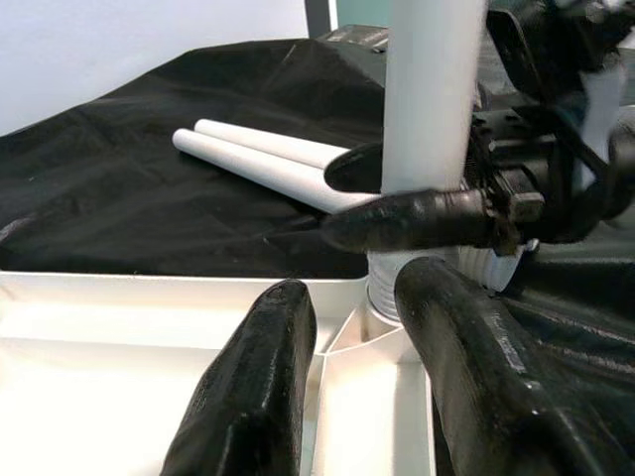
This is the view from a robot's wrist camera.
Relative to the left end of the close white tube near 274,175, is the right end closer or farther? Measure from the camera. closer
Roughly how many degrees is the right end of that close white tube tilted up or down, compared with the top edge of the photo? 24° down
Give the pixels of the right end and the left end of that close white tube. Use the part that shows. 367,216 and 174,131
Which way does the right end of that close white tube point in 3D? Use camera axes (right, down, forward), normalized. [0.74, 0.39, -0.55]
